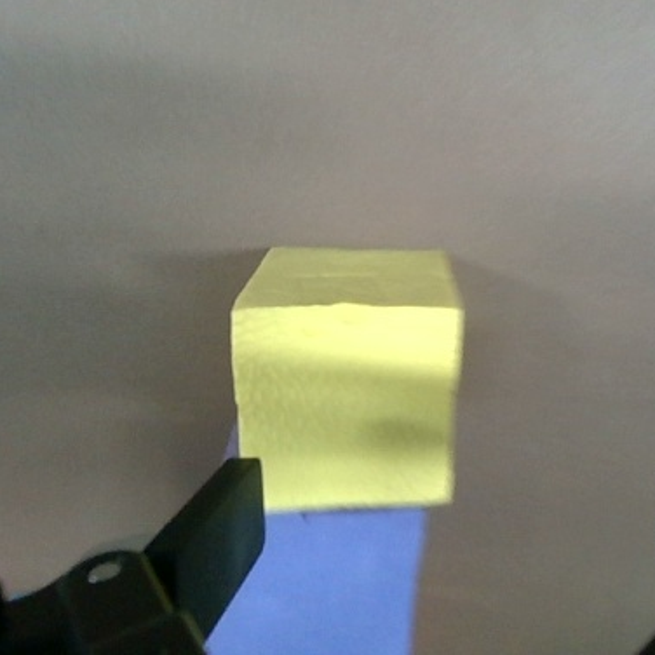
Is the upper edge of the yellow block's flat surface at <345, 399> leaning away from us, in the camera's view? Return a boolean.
False
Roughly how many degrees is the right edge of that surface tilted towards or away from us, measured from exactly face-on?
2° towards.
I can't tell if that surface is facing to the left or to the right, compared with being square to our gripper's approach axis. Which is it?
Right.
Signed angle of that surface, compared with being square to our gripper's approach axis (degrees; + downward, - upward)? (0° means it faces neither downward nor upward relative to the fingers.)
9
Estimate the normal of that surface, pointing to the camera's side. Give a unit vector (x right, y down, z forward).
(-0.07, 0.35, -0.93)
